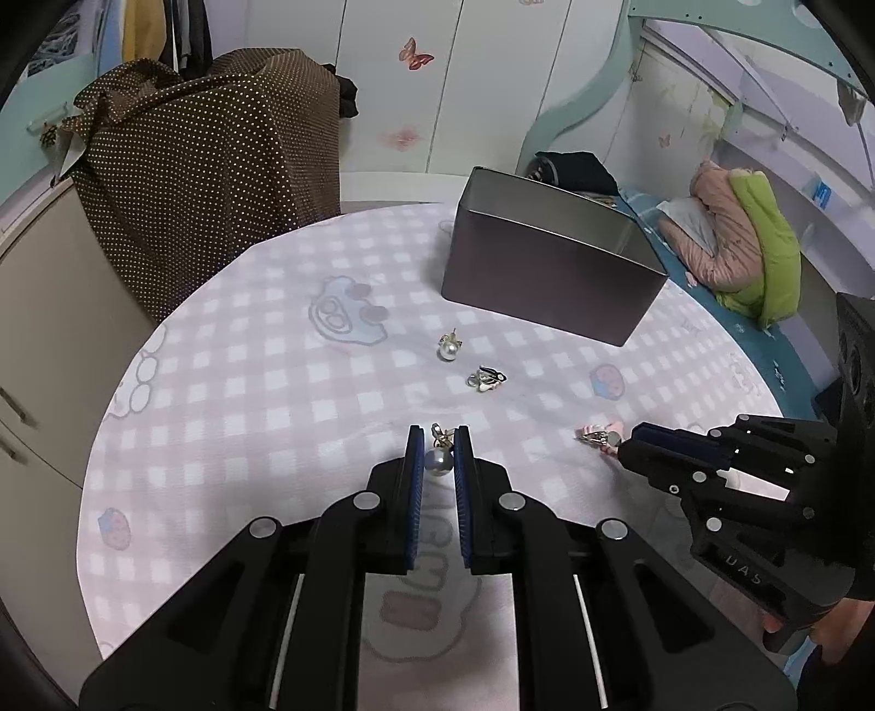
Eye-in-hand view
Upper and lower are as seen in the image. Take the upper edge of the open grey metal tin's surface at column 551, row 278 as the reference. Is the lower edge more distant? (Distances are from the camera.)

Yep

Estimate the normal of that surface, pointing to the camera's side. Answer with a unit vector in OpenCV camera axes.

[-0.20, 0.73, -0.66]

